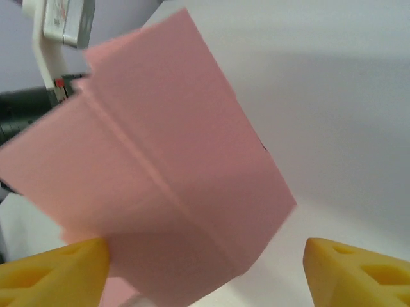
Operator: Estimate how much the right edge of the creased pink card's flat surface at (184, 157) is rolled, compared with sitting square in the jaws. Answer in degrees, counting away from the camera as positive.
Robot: 26
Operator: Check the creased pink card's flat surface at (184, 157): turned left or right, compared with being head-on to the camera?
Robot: right
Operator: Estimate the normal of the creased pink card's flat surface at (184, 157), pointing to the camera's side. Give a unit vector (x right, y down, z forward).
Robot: (0.43, 0.07, -0.90)
